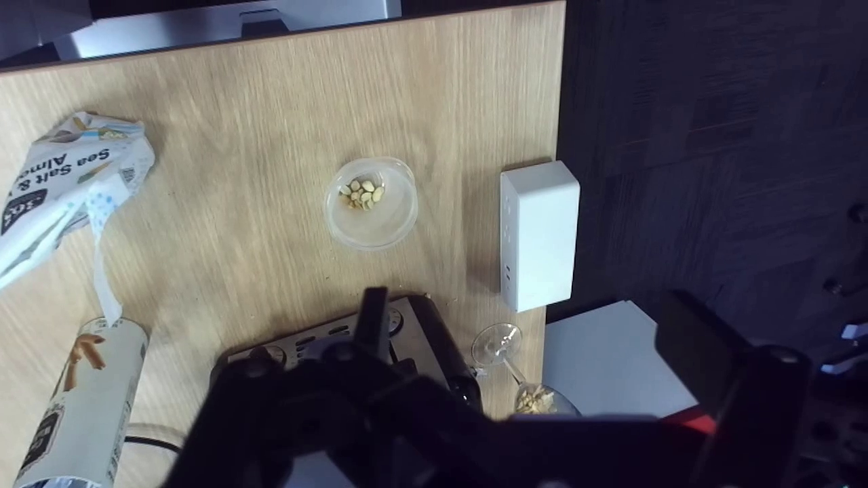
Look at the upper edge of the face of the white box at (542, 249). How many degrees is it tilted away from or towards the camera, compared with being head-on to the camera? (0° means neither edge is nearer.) towards by 35 deg
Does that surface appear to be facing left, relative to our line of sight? no
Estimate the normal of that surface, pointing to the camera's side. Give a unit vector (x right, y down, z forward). x=0.24, y=0.52, z=-0.82
